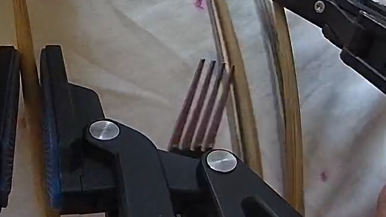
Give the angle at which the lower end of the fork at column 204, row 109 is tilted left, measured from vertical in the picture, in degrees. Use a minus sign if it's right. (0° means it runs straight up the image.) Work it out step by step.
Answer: Ends: lower column 185, row 156; upper column 220, row 60
Result: 20
